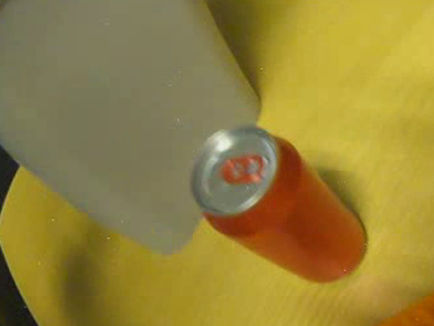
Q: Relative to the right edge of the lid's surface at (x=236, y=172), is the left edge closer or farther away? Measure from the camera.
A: farther away
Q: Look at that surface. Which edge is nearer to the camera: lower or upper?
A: lower
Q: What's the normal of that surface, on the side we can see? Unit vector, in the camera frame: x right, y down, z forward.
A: x=-0.54, y=-0.44, z=-0.71
